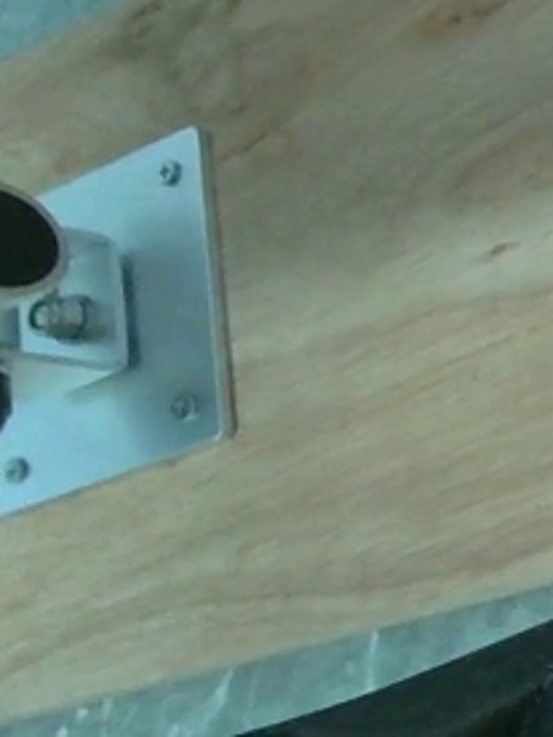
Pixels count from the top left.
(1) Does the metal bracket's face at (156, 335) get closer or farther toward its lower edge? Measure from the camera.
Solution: closer
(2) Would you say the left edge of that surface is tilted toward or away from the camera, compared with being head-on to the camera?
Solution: away from the camera
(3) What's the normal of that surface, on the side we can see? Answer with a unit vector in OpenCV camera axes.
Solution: (-0.81, -0.11, -0.58)
